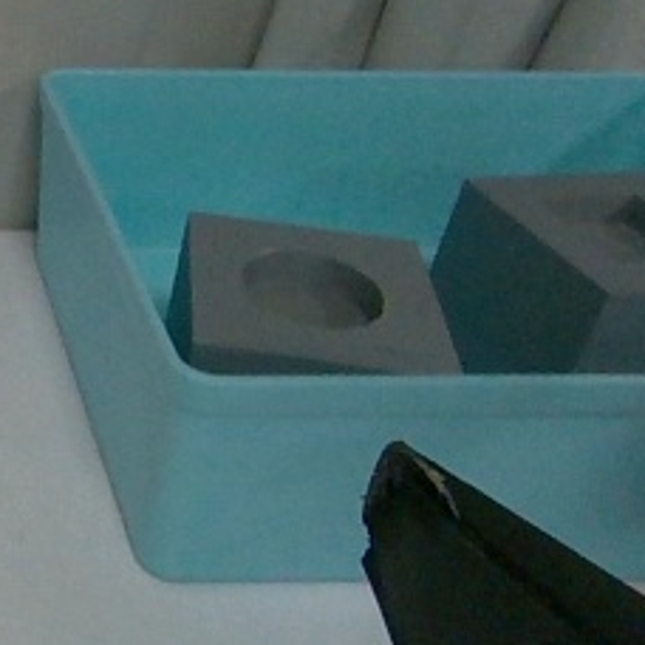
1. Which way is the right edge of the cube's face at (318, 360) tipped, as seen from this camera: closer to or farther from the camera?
Farther from the camera
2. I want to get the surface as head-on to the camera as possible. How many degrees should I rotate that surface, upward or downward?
Turn it downward by 52 degrees
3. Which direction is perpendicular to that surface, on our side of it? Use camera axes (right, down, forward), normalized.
[0.25, -0.78, -0.57]
